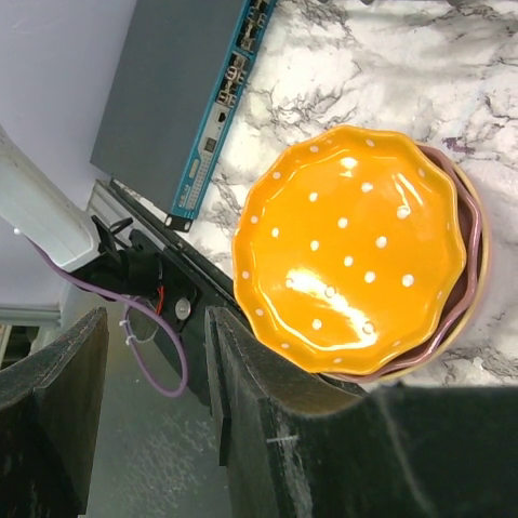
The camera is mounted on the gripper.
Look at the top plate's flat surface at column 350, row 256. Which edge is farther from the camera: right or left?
Left
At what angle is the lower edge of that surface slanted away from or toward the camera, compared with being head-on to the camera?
Toward by 8°
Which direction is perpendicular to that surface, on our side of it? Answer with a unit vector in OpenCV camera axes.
[-0.64, -0.11, -0.76]
